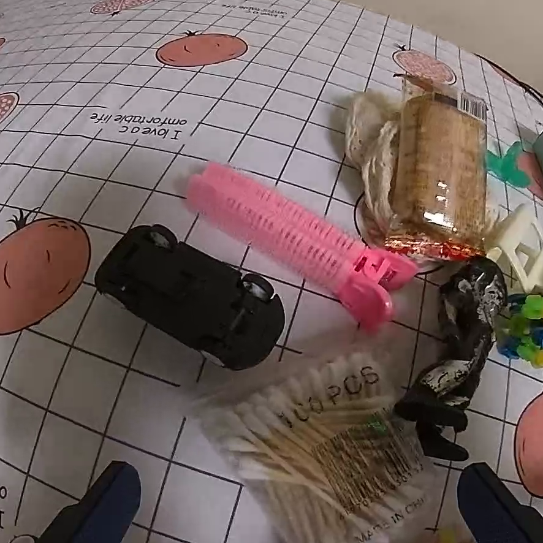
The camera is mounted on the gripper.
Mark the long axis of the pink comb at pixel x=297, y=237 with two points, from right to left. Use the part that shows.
x=399, y=304 and x=191, y=178
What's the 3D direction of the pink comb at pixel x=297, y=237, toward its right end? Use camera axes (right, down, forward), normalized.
[0.84, 0.52, -0.15]
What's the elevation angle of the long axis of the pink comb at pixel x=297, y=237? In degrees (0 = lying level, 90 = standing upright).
1°
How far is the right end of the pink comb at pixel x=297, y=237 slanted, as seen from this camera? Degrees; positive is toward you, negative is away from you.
9
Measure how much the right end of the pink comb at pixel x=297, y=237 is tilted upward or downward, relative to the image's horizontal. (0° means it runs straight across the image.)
31° down
